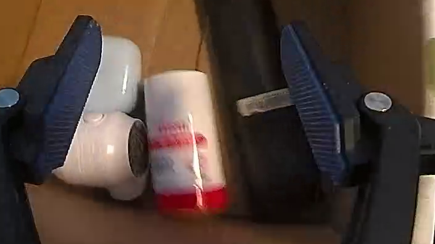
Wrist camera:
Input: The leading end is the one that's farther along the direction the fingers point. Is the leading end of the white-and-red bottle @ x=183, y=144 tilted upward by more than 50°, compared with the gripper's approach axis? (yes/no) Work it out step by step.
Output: Ends: upper x=171, y=70; lower x=196, y=216
Axis, lower to upper (right, down, forward): x=-0.19, y=-0.97, z=0.17
Fingers: x=-0.06, y=-0.70, z=0.71
Result: no
